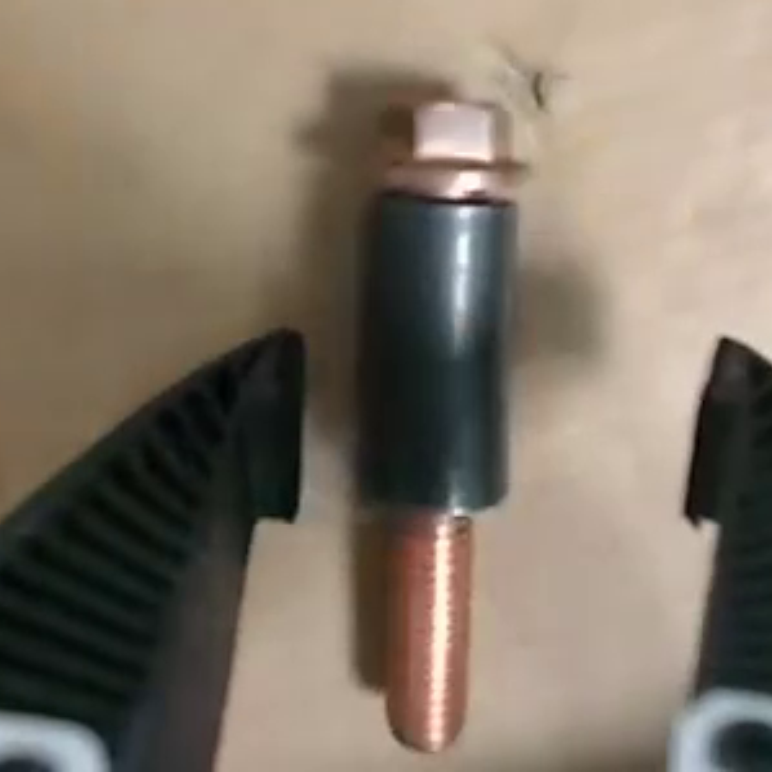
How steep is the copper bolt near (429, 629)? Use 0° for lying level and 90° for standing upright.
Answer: 2 deg.
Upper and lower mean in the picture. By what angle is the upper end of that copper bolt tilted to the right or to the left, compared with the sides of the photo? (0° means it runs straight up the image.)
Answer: Right by 2 deg.
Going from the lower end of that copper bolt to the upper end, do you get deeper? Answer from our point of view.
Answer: Nope.
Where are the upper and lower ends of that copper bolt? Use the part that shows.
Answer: (433, 514) and (426, 752)
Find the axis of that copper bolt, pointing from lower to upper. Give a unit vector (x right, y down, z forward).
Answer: (0.02, -0.96, -0.27)
